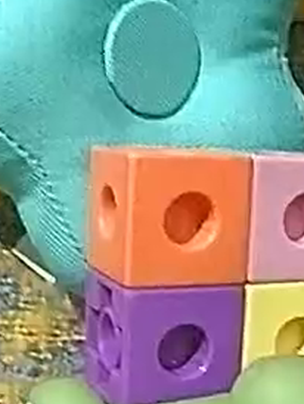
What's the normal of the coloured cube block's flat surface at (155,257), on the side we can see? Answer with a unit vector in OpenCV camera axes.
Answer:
x=0.32, y=0.05, z=-0.95
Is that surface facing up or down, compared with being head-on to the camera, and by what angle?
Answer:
down by 7 degrees
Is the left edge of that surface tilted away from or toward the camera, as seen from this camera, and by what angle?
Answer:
toward by 19 degrees
